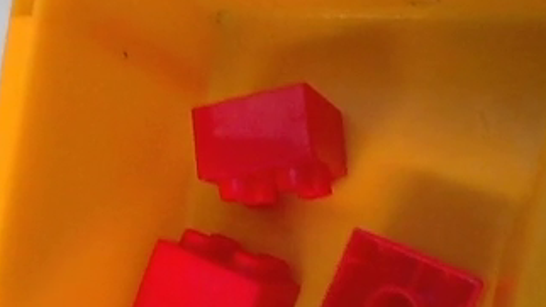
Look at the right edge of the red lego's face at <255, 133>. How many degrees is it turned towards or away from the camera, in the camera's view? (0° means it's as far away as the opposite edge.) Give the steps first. Normal (right, down, forward): x=-0.35, y=-0.09, z=-0.93
Result: 22 degrees towards the camera.
